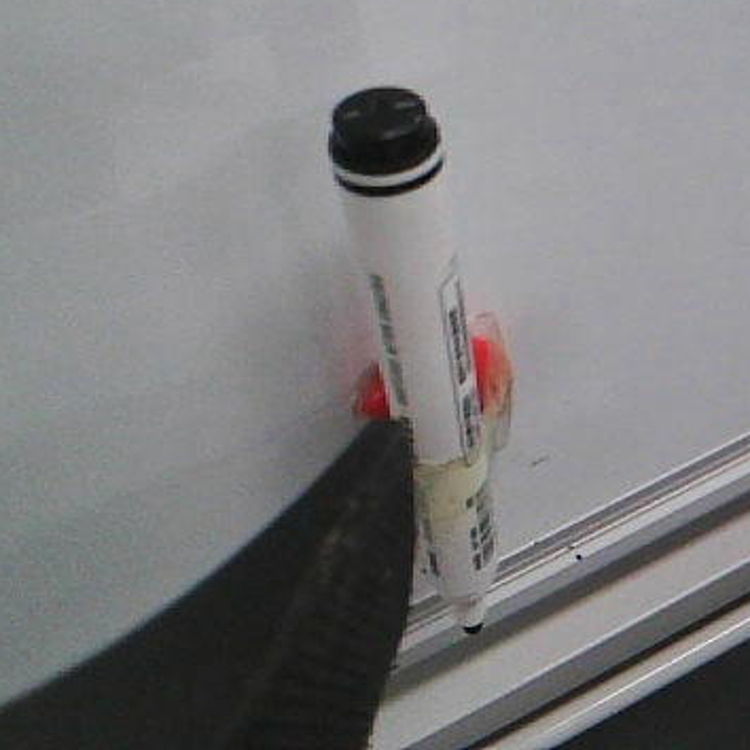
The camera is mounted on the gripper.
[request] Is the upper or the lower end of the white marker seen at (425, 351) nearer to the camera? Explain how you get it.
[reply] Ends: lower (480, 630); upper (373, 89)
Axis, upper to lower (right, down, forward): x=0.18, y=0.68, z=0.71
Result: upper
